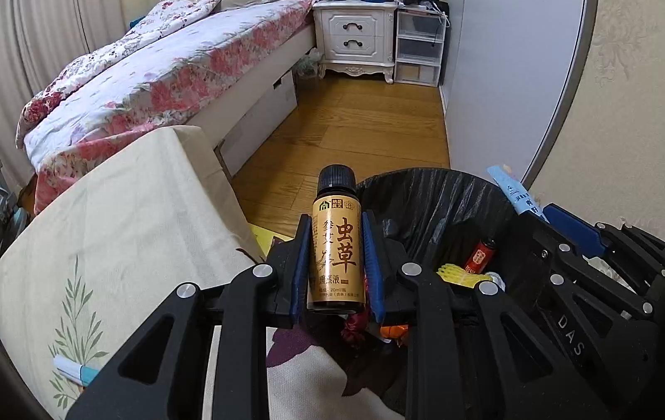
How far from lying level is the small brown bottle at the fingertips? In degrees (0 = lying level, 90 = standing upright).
8°.
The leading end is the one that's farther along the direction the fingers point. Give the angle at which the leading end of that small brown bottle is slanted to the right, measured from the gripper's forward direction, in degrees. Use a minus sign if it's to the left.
0
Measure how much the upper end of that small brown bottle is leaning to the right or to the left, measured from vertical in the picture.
0°.
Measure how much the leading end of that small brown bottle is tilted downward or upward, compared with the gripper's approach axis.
Upward by 33°.
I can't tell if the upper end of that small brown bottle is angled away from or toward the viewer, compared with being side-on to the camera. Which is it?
Away from the viewer.
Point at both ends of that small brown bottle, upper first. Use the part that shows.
(335,164) and (336,314)
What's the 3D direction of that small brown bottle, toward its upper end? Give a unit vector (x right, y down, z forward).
[0.00, -0.87, 0.50]
